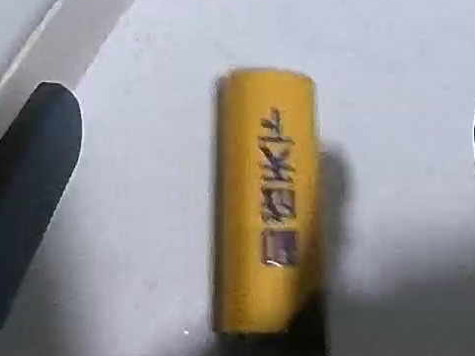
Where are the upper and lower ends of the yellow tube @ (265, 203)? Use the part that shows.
(263, 69) and (268, 335)
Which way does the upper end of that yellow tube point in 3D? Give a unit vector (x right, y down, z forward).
(0.00, -0.98, 0.20)
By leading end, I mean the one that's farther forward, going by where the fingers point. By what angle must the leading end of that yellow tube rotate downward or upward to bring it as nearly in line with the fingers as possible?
turn it 41 degrees down
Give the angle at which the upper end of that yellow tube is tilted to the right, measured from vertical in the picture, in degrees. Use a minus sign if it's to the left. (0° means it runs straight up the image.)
-1
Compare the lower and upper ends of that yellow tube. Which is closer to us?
lower
